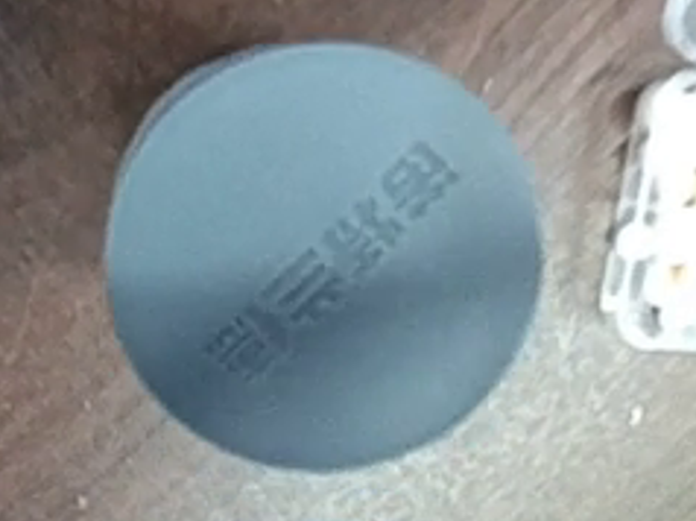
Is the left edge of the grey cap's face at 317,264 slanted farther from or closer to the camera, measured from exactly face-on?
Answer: closer
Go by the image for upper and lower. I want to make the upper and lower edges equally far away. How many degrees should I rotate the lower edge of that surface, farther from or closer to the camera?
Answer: turn it closer to the camera by 10°
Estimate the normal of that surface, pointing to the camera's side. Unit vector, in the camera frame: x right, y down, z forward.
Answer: x=0.19, y=0.17, z=-0.97
